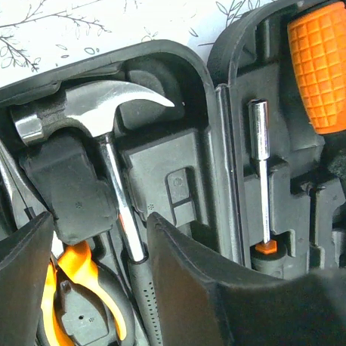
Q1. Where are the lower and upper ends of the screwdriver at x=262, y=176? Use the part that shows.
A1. x=268, y=254 and x=256, y=98

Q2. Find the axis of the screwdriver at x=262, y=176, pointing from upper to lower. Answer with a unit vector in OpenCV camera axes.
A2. (0.19, 0.88, 0.44)

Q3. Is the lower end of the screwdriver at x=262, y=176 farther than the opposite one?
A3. Yes

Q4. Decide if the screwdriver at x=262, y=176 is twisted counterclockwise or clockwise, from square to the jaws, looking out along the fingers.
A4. CCW

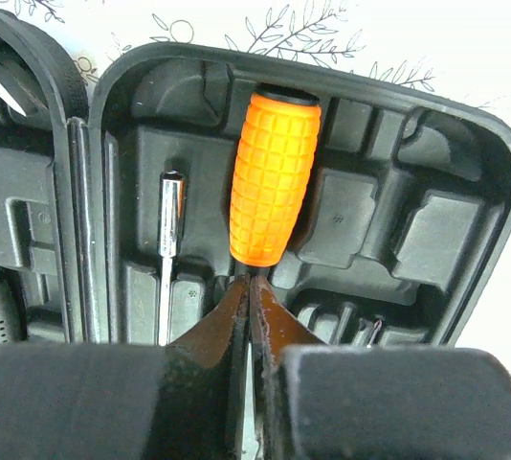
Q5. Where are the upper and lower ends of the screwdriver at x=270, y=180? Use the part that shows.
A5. x=287, y=87 and x=254, y=267

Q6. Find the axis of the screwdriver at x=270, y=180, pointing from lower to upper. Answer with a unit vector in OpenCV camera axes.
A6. (0.16, -0.88, -0.44)

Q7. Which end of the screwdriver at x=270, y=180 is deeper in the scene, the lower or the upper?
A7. Lower

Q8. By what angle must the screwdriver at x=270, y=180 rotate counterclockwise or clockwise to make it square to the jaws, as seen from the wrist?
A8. Turn it CCW by 10°

